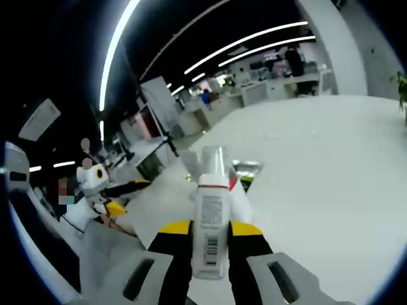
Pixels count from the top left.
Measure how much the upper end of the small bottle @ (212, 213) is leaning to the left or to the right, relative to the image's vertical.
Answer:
Right by 2°.
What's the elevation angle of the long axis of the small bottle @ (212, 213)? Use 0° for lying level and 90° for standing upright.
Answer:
29°.
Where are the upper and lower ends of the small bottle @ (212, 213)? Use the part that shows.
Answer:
(214, 146) and (209, 279)
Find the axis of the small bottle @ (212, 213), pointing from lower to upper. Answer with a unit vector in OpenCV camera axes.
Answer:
x=0.07, y=-0.86, z=0.51
